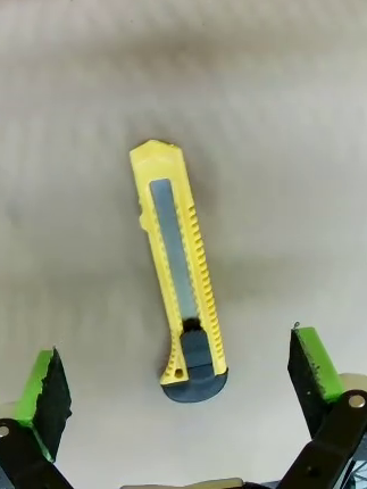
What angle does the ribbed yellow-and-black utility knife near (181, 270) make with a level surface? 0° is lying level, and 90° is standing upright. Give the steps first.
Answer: Ends: lower (203, 401); upper (157, 138)
Axis, upper to lower (right, down, forward): [0.16, 0.92, 0.37]
Up: [0.06, 0.39, -0.92]
Result: 1 degree.
